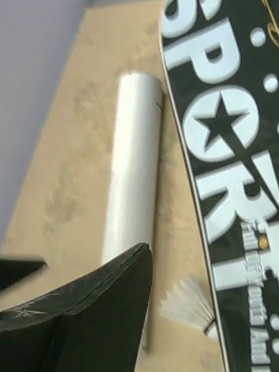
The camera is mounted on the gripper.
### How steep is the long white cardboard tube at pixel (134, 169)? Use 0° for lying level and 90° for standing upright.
0 degrees

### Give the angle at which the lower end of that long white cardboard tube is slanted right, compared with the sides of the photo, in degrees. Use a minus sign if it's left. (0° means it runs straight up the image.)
-4

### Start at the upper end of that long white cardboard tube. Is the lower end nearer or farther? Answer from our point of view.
nearer

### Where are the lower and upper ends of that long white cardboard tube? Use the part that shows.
(128, 263) and (141, 72)

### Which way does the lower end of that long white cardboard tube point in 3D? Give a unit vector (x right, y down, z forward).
(-0.06, 0.95, -0.30)

